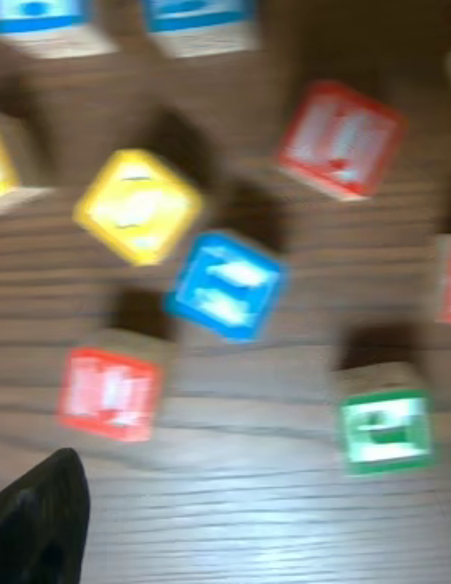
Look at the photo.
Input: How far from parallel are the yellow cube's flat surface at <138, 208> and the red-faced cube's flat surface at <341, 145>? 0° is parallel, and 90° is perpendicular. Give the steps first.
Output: Normal (right, down, forward): [-0.14, 0.18, -0.97]
Other normal: [-0.11, 0.13, -0.98]
Result: 3°
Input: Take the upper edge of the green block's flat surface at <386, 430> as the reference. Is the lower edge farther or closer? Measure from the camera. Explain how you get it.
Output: Normal (right, down, forward): [-0.12, 0.15, -0.98]
Result: farther
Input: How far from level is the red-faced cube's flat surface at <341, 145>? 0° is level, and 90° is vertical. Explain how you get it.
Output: Normal (right, down, forward): [-0.11, 0.13, -0.98]
Up: [-0.14, 0.16, -0.98]
Result: 2°
